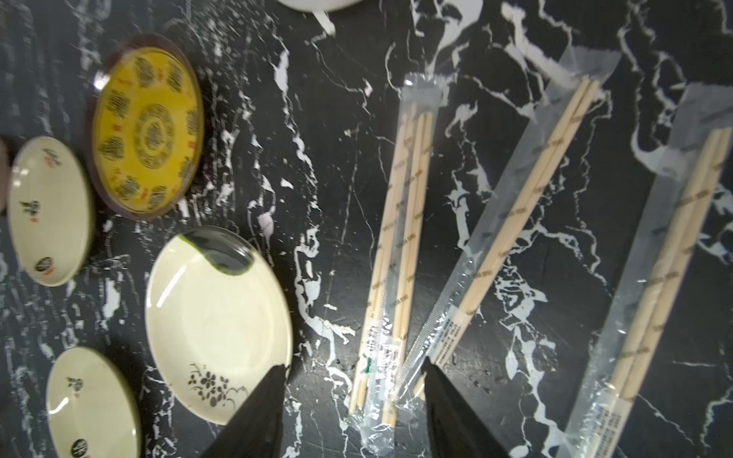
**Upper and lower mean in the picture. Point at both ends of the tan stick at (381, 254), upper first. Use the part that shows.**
(409, 104) and (350, 413)

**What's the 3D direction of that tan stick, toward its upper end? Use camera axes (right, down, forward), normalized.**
[0.19, -0.98, -0.09]

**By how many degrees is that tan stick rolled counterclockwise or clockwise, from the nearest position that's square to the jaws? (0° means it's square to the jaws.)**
11° clockwise.

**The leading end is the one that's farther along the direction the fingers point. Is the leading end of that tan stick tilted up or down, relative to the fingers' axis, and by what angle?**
70° up.

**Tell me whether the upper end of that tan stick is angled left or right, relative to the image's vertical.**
Right.

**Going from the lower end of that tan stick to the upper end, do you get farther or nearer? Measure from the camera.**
Nearer.

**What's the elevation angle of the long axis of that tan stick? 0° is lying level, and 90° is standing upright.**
1°.

